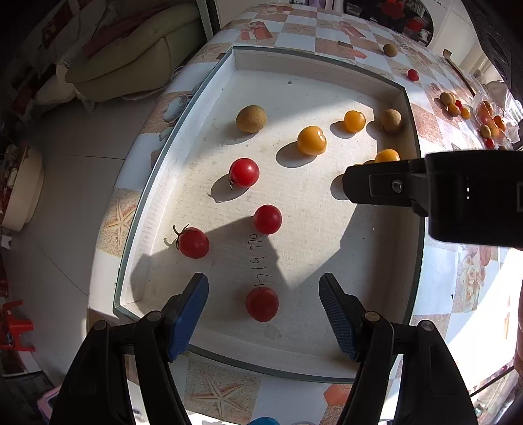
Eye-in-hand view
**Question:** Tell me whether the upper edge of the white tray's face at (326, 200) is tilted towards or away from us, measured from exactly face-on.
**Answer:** Away from us

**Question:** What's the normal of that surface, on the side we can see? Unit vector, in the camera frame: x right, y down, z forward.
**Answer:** x=-0.05, y=-0.27, z=-0.96

